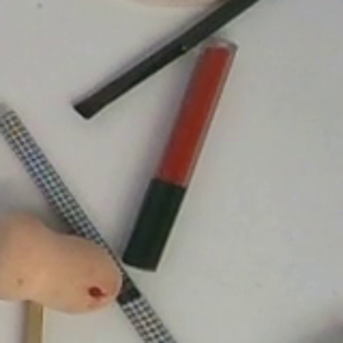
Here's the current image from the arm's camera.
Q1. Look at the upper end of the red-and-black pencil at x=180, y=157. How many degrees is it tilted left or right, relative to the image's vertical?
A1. Right by 21°.

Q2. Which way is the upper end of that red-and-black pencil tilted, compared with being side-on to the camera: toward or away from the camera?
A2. Away.

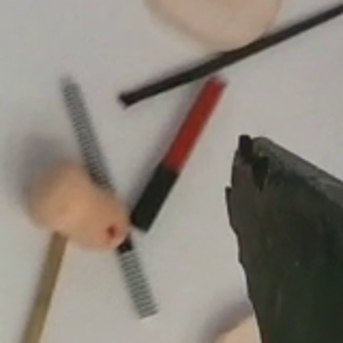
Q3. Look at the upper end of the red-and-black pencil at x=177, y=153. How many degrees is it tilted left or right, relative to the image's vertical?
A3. Right by 28°.

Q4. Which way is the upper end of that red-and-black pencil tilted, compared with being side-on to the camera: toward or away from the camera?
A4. Away.

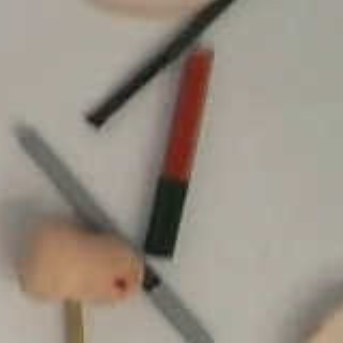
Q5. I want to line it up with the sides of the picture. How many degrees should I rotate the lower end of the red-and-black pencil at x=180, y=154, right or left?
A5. Turn it right by 12°.

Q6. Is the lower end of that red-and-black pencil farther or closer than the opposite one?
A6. Closer.

